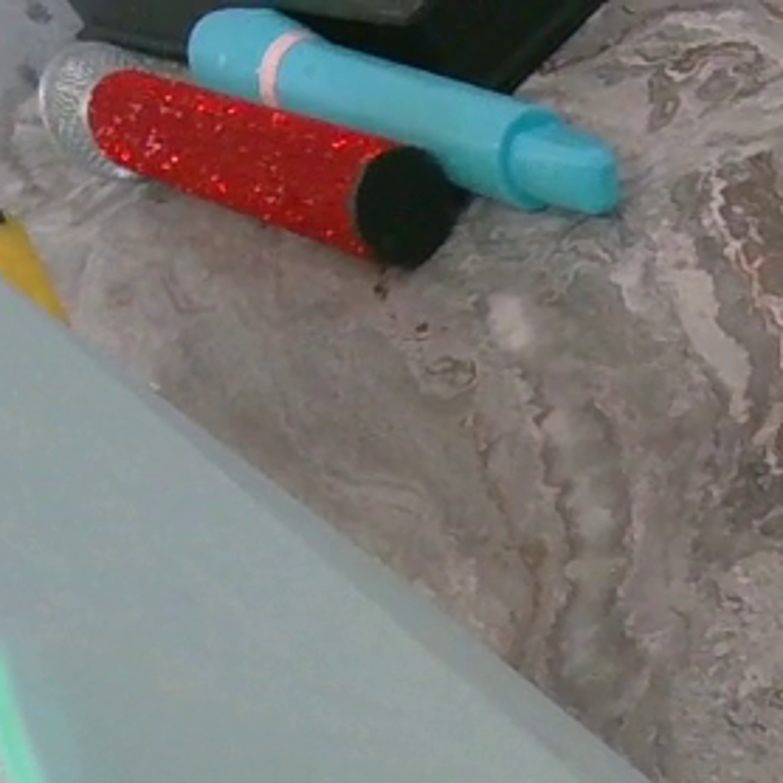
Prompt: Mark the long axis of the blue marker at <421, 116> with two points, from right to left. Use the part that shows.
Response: <623, 191> and <189, 30>

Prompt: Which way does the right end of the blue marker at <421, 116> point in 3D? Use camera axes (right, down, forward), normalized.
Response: (0.58, 0.32, -0.75)

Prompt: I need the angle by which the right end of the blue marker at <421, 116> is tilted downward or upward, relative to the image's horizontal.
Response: 20° down

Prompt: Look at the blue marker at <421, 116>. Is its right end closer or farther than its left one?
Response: closer

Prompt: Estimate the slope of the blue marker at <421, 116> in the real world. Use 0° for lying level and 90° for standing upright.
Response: 6°

